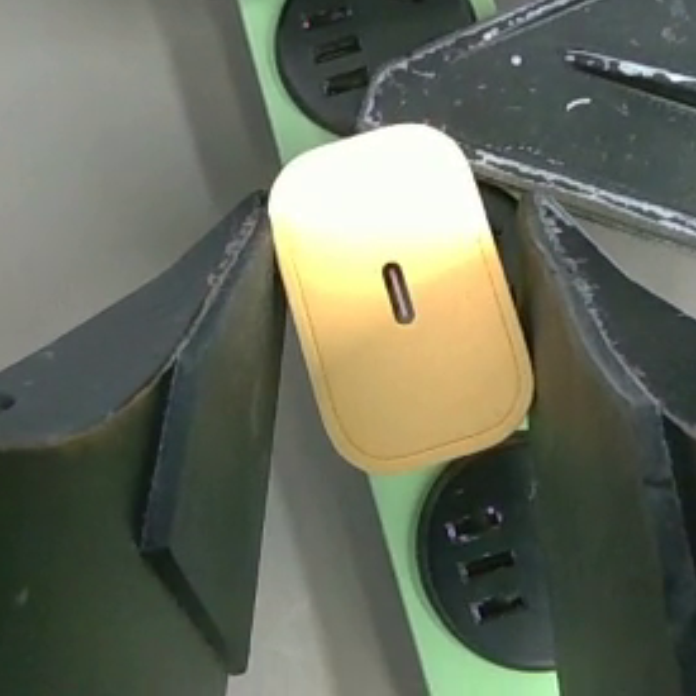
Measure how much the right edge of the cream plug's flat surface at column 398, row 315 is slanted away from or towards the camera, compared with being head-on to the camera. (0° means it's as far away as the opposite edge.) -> 0 degrees
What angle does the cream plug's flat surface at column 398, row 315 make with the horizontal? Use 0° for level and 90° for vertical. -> 24 degrees
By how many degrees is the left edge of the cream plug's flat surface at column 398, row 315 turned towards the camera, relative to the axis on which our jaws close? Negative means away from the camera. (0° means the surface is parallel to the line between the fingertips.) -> 1
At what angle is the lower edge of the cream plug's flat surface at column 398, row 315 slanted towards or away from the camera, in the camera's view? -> Away by 2 degrees
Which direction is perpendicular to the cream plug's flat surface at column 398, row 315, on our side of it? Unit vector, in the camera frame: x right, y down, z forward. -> [-0.06, 0.06, -1.00]
